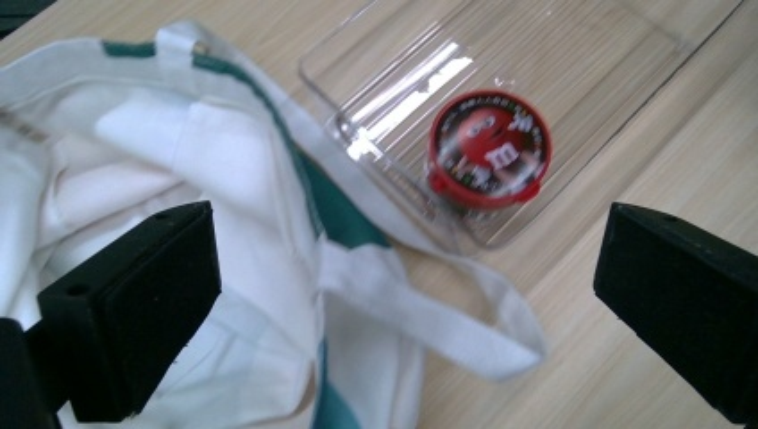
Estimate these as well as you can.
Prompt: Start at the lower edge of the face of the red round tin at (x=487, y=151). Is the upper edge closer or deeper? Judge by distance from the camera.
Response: deeper

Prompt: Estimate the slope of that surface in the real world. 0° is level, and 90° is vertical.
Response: 11 degrees

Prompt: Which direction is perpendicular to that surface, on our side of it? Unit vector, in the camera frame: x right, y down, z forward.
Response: [-0.23, -0.20, -0.95]

